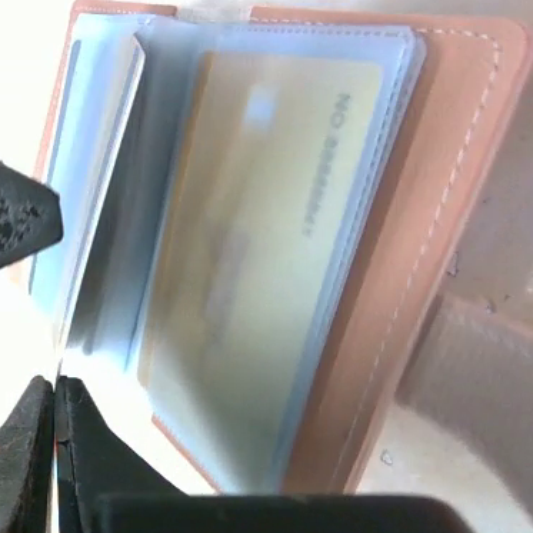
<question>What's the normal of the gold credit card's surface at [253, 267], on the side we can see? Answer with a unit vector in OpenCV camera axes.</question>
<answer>[-0.61, -0.03, -0.79]</answer>
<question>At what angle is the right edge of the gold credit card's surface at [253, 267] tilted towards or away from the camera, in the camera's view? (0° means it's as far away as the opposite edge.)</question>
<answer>39° towards</answer>
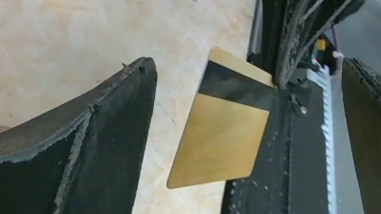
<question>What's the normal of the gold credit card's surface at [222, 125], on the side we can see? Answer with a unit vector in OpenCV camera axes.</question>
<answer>[0.76, 0.29, -0.58]</answer>
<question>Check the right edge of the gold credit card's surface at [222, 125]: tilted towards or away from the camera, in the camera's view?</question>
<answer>away</answer>
